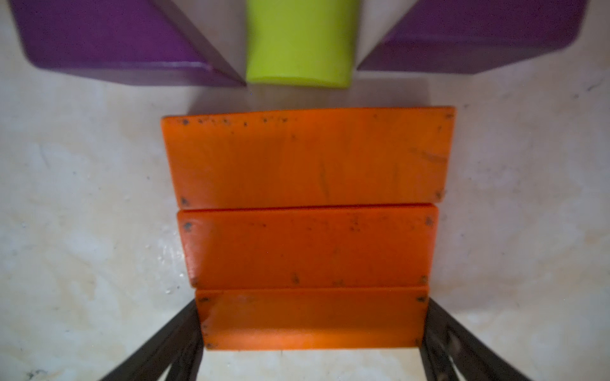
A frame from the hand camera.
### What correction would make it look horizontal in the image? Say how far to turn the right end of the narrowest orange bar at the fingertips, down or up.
turn it down by 1 deg

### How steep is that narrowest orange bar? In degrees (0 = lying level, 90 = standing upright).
0 deg

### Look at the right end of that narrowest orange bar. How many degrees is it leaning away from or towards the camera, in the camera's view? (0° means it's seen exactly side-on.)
away from the camera by 1 deg

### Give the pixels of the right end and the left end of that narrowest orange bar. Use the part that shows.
(436, 319) and (189, 322)

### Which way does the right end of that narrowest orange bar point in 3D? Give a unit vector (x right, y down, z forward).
[1.00, -0.01, -0.01]

